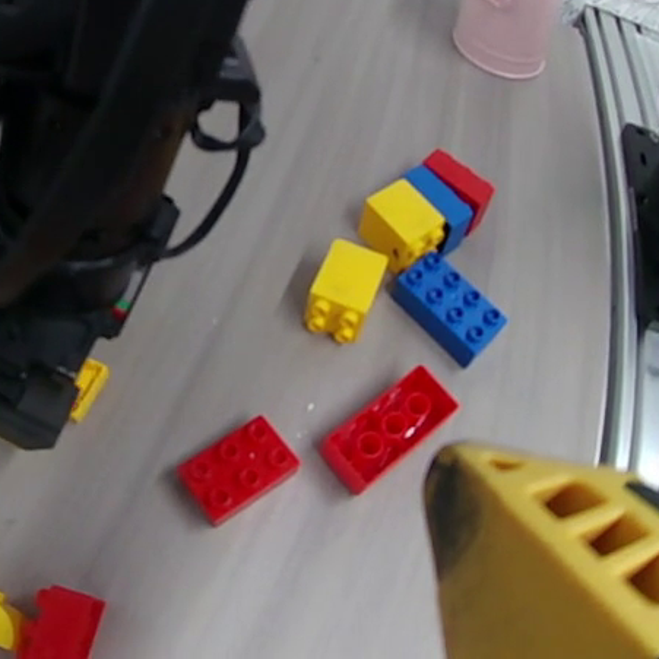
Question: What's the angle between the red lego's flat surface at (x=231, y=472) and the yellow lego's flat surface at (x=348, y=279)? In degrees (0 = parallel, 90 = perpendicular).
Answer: 2 degrees

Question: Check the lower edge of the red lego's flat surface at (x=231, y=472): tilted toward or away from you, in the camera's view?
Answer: Toward

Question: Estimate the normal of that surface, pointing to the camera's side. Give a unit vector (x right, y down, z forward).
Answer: [0.10, -0.49, -0.87]

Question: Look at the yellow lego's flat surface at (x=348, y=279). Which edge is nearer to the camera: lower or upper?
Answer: The lower edge

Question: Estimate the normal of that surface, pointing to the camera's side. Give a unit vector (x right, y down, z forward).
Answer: [0.13, -0.48, -0.87]

